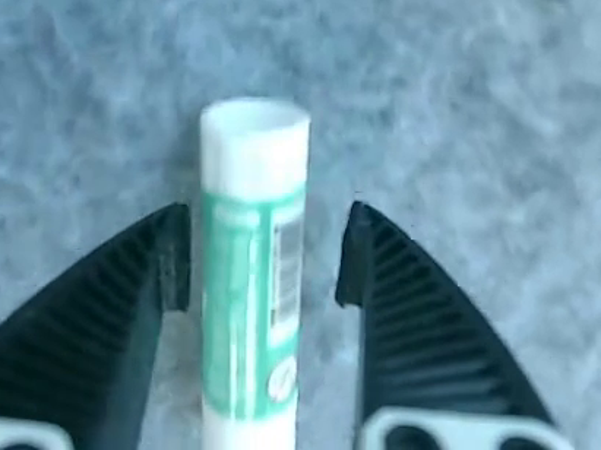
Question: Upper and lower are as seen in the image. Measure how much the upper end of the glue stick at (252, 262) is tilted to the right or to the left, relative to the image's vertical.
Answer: 0 deg

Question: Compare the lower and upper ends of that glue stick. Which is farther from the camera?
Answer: The lower end

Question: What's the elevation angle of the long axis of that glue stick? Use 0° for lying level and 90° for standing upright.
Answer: 2 deg

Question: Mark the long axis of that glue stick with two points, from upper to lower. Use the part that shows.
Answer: (252, 98) and (252, 449)

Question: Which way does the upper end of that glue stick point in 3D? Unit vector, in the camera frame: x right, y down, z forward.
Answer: [0.03, -0.90, -0.44]

